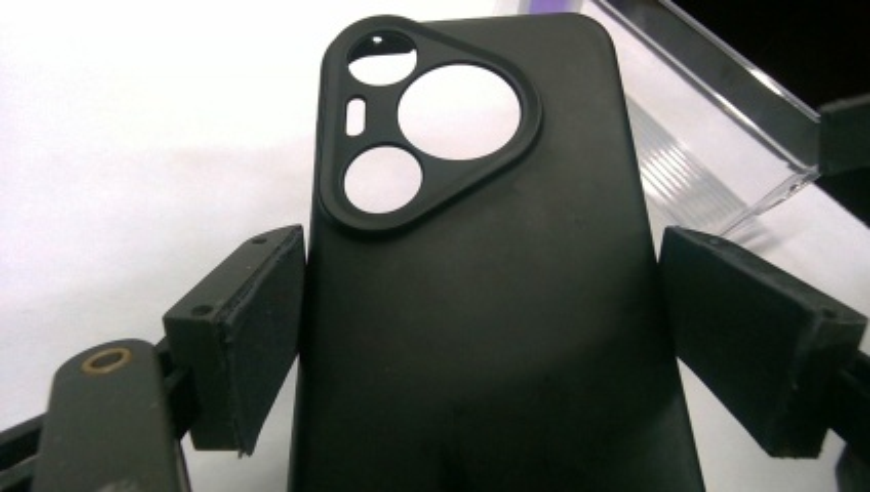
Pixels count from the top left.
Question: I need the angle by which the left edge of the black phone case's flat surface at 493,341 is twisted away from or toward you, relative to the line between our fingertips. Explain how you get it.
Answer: Normal (right, down, forward): (-0.05, -0.26, -0.97)
Line between the fingertips: (1.00, 0.00, 0.00)
Result: away from me by 3°

